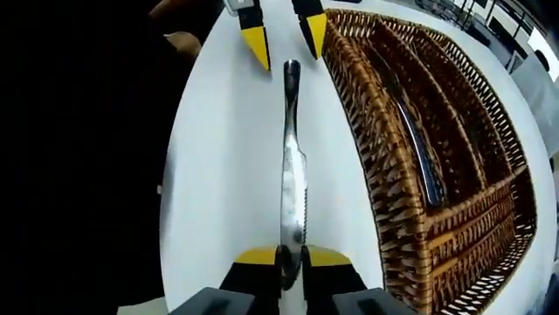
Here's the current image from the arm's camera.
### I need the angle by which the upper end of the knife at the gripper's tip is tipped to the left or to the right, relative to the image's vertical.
Left by 2°.

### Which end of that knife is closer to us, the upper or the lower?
Lower.

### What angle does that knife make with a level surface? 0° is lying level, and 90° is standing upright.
3°.

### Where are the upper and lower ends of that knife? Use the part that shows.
(289, 59) and (295, 289)

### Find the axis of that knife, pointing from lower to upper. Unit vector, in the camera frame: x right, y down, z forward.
[0.00, -0.93, 0.37]

